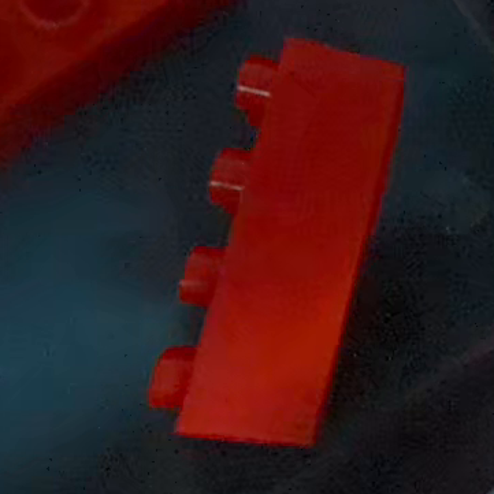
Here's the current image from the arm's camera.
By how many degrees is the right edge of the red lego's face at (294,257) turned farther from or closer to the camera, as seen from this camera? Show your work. Normal (right, down, forward): (-0.15, -0.08, -0.99)
Result: closer to the camera by 6 degrees
